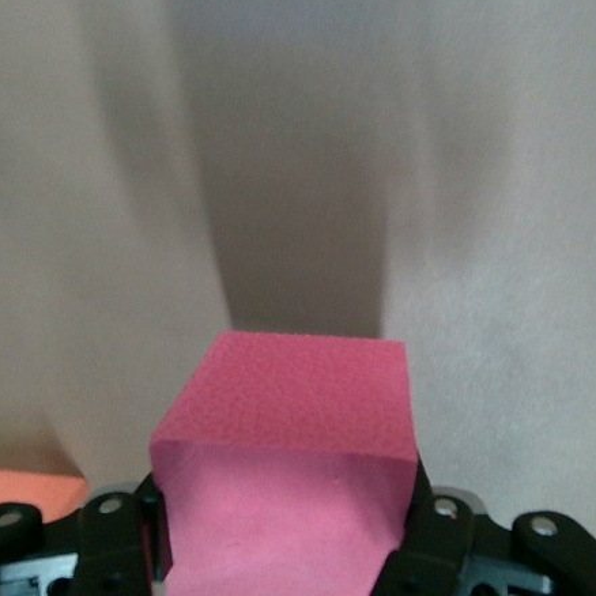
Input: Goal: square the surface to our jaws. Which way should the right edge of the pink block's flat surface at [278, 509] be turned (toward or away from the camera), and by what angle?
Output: turn it away from the camera by 4°
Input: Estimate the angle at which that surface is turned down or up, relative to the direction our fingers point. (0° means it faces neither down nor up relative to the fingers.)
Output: down by 10°
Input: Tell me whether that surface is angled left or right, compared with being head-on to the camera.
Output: left
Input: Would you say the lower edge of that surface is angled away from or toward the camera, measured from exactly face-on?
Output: away
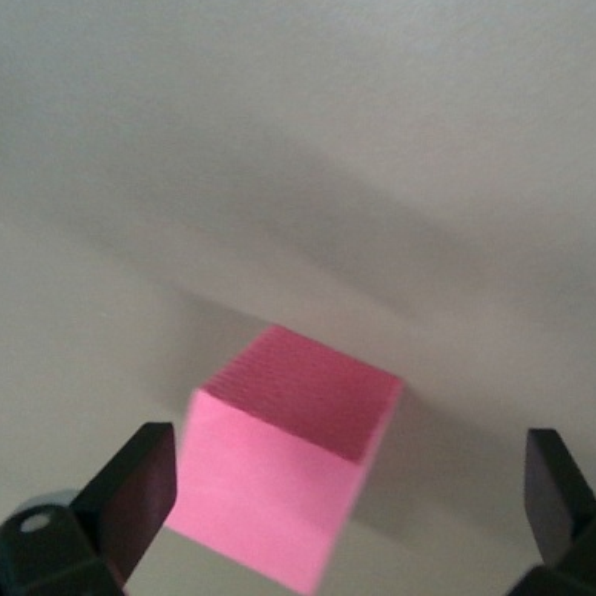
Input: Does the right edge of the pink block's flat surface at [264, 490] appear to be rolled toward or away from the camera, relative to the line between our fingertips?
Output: toward
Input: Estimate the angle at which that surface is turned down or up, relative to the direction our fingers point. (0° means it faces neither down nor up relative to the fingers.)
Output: down by 8°
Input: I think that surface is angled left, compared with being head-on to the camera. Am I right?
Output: yep
